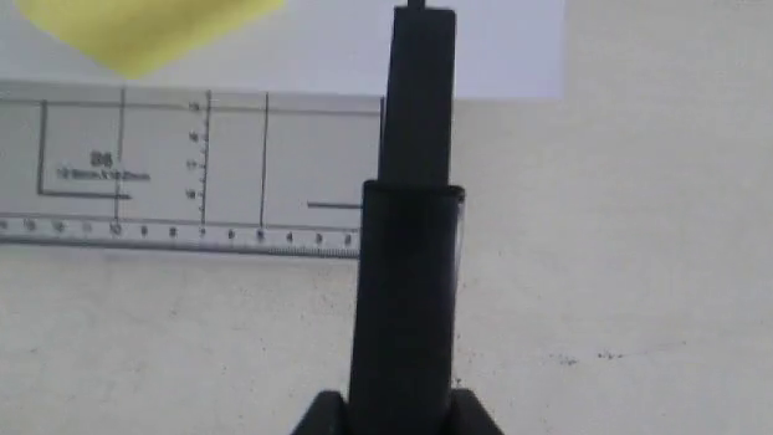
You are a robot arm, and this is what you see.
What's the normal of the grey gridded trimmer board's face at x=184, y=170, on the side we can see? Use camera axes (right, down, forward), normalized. (-0.08, -0.11, -0.99)
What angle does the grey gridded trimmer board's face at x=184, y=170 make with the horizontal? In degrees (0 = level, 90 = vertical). 1 degree
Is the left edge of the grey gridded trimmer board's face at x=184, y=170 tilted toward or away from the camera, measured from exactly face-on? Away
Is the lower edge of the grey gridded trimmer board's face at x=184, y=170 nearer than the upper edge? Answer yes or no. Yes
